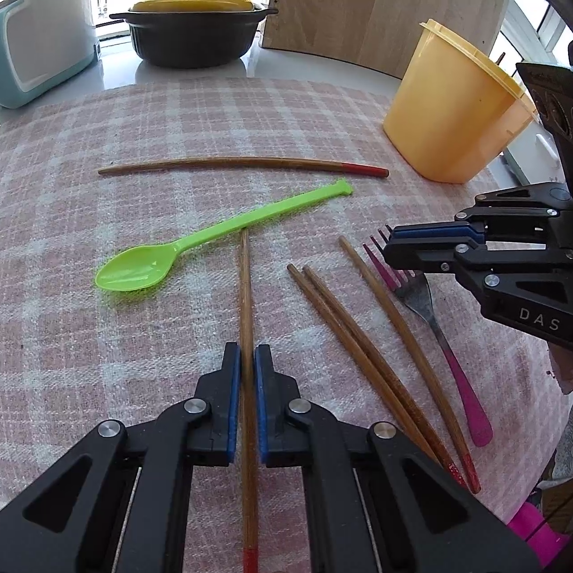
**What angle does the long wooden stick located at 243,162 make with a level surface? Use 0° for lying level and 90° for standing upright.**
1 degree

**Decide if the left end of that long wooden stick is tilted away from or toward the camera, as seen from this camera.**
toward the camera

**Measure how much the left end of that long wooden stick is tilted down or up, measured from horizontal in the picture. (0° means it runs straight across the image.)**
0 degrees

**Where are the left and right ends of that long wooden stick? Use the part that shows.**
97,173 and 388,174

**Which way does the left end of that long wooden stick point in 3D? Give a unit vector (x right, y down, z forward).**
[-0.94, 0.08, -0.32]

